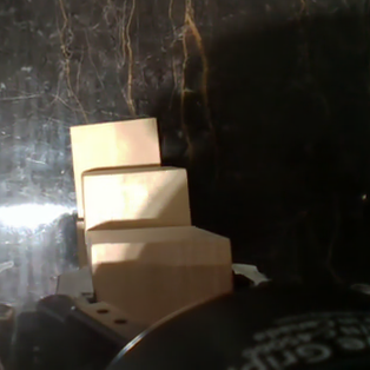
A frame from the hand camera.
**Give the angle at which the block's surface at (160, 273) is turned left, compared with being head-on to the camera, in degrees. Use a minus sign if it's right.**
-6

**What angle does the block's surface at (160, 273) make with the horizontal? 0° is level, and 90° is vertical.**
5 degrees

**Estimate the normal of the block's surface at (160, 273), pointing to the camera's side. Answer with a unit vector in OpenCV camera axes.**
x=0.14, y=-0.07, z=-0.99

